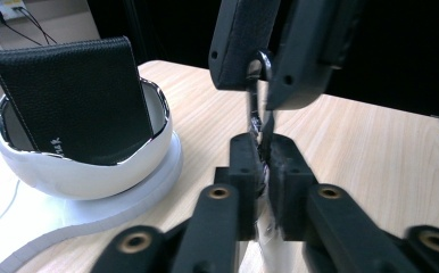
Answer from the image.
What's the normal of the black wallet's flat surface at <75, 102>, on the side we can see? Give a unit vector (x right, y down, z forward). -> (0.67, 0.28, -0.68)
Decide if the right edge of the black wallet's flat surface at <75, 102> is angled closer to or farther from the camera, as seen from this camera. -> farther
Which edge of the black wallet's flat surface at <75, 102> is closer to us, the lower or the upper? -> upper
